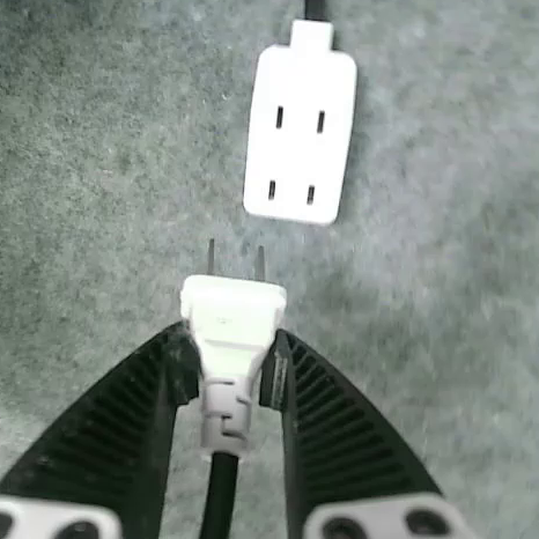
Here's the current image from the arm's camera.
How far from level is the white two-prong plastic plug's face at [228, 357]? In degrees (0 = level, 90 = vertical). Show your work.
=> Normal (right, down, forward): (0.01, 0.03, -1.00)
Up: (-0.11, 0.48, -0.87)
Result: 28 degrees
